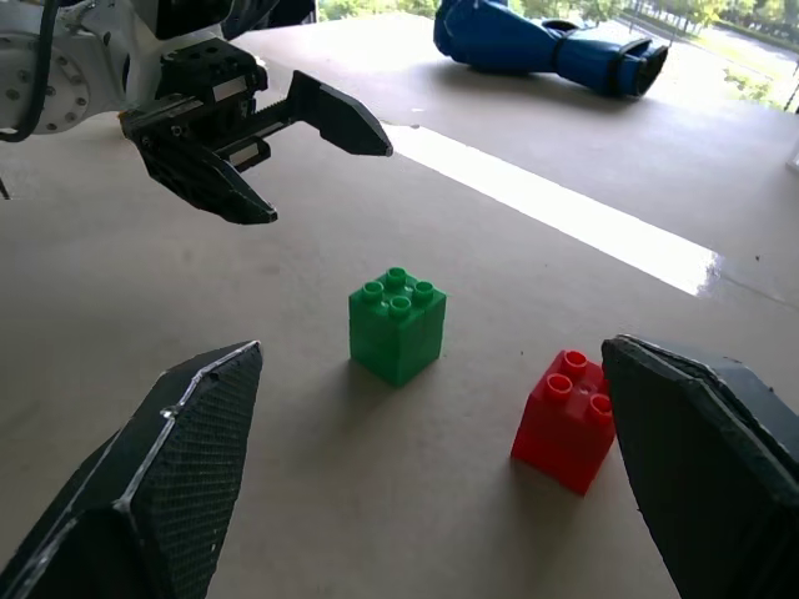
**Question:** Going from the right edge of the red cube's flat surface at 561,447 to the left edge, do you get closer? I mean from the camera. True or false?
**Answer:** false

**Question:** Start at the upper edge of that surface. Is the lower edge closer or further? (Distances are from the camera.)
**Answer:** further

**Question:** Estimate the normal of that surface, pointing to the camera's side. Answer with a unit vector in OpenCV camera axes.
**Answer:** [-0.58, 0.51, -0.64]

